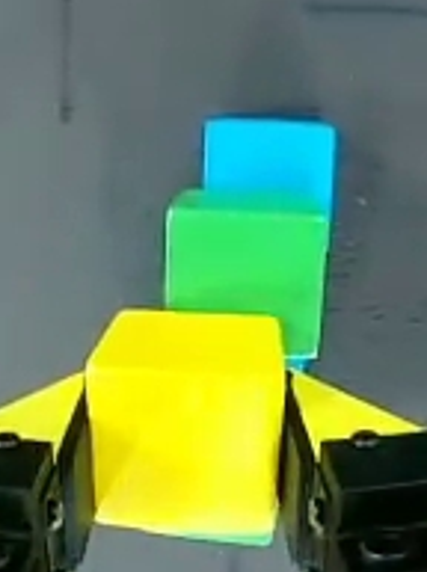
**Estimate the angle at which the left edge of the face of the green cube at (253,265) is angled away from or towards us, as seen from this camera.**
Away by 3 degrees

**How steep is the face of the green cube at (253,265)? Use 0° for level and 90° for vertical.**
1 degree

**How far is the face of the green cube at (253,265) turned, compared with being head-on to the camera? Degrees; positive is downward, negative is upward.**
14

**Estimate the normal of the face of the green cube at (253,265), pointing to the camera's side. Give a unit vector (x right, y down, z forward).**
x=-0.12, y=0.27, z=-0.96

